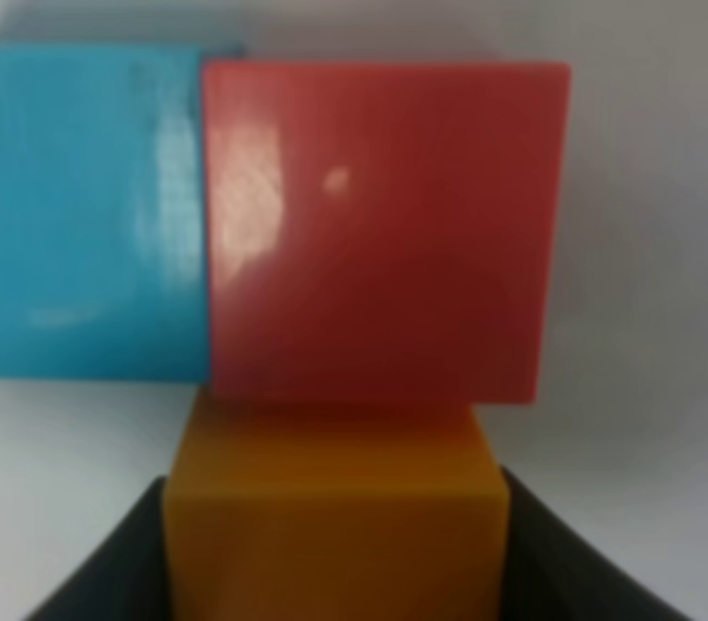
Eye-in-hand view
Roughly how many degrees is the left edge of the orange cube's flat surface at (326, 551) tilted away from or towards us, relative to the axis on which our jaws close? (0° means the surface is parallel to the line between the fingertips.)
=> Away by 1°
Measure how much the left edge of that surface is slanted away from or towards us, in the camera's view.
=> Towards by 3°
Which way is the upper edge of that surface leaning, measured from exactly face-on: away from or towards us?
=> Towards
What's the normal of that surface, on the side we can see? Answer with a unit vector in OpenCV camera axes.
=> (0.08, 0.28, -0.96)
